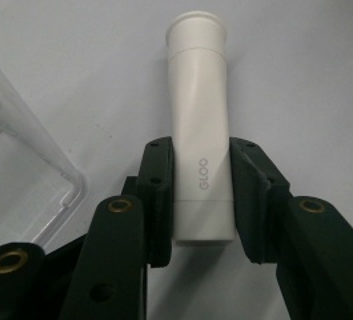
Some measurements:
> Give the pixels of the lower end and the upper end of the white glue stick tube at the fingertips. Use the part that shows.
<205, 239> and <195, 12>
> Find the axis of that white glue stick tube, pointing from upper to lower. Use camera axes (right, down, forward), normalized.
x=0.01, y=0.94, z=-0.35
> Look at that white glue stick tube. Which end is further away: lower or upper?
upper
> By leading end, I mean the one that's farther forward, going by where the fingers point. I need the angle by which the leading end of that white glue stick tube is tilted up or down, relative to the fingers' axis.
52 deg up
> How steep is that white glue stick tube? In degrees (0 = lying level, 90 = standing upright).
5 deg
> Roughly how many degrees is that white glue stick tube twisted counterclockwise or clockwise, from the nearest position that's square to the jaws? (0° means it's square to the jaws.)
1 deg counterclockwise
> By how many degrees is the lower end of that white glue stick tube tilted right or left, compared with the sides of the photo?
3 deg right
